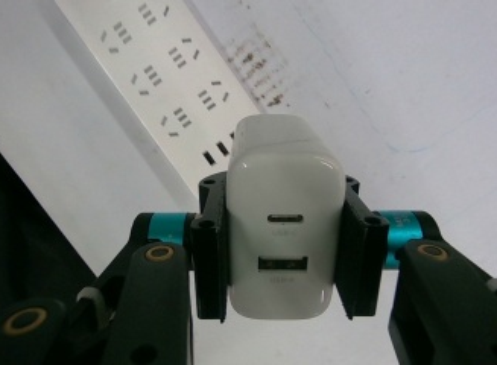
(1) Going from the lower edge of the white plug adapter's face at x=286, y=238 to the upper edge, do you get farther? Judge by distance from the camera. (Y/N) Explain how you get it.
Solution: Normal (right, down, forward): [0.01, 0.31, -0.95]
Result: N
